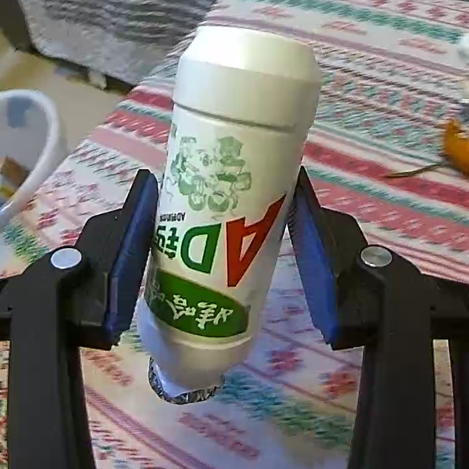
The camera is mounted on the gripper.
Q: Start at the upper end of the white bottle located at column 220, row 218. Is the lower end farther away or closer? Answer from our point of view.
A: Farther away.
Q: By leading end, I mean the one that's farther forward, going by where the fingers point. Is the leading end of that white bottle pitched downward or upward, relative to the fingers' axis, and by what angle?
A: Up by 72°.
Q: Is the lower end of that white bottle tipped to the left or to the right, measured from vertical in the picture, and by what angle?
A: Left by 11°.
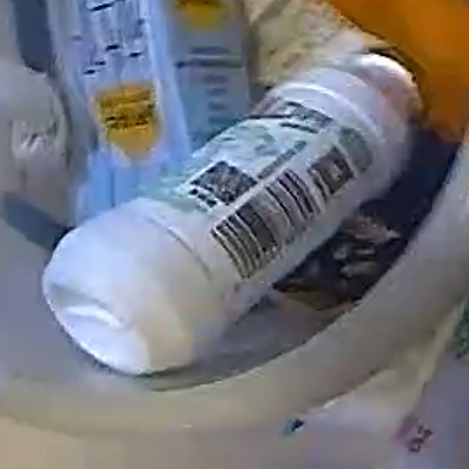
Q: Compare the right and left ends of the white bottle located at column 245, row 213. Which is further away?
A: Right.
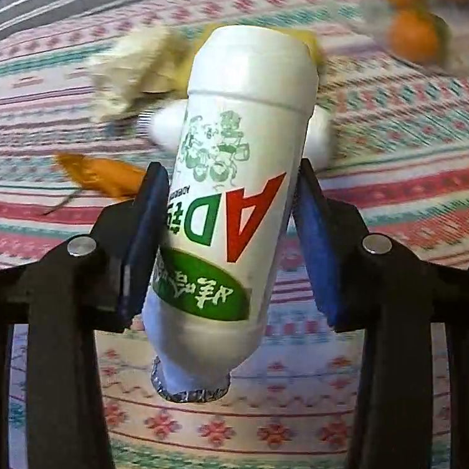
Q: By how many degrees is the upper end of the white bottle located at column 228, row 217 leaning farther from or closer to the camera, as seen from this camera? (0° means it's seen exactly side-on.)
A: Closer by 14°.
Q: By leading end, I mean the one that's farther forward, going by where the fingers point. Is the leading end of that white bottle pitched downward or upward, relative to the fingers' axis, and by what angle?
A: Up by 66°.
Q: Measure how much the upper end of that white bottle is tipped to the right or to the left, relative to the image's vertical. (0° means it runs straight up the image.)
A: Right by 10°.
